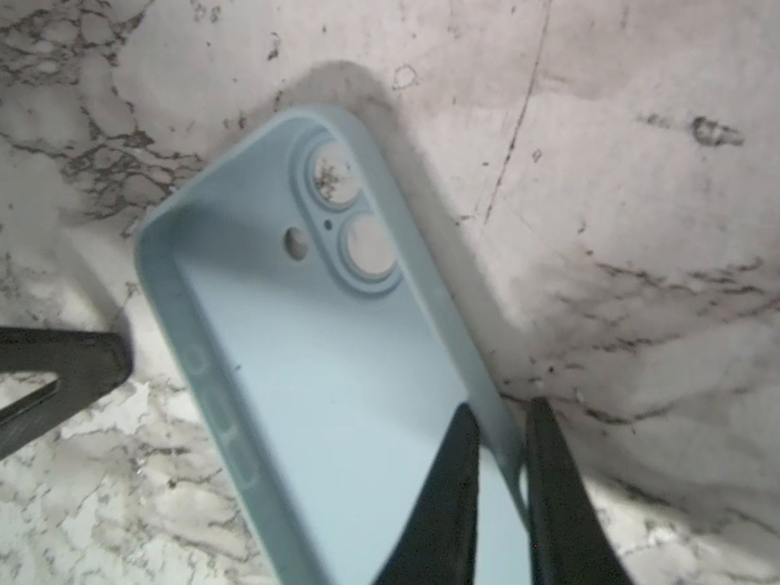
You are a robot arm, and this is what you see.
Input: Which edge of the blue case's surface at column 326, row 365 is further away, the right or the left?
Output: Left.
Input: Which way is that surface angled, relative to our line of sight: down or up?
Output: Down.
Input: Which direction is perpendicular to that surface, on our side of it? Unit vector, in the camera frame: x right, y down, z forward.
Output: (-0.52, 0.34, -0.78)
